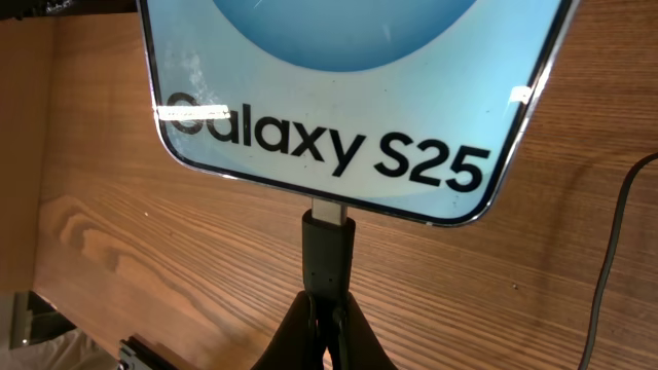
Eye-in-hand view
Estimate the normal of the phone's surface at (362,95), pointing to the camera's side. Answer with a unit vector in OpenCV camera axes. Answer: [-0.26, 0.38, -0.89]
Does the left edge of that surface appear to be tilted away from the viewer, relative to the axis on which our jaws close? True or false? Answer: True
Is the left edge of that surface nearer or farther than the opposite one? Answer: Farther
